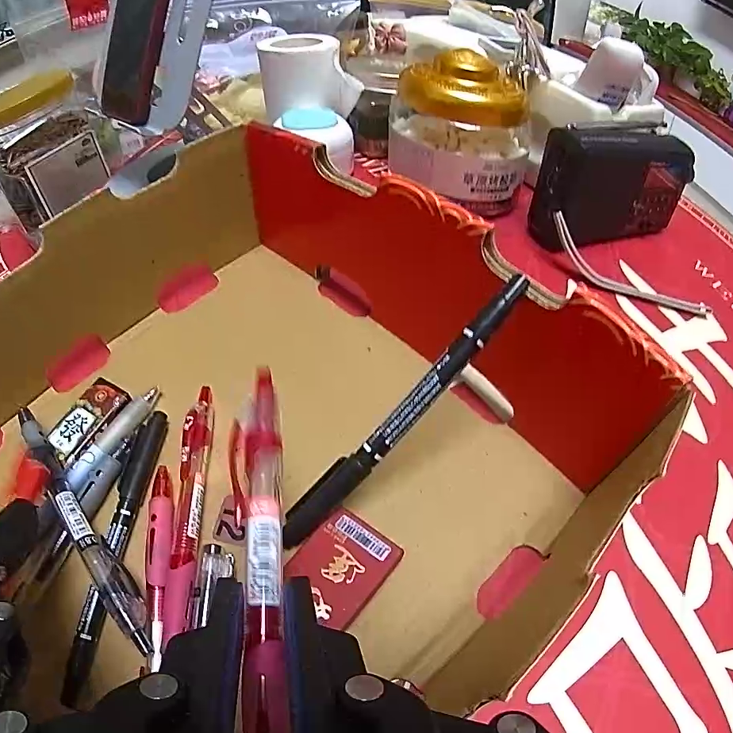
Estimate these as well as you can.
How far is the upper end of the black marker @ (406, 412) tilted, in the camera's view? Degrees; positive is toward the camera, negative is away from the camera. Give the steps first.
Ends: upper (527, 278); lower (280, 544)
Axis, lower to upper (right, down, forward): x=0.67, y=-0.74, z=-0.05
Result: 4
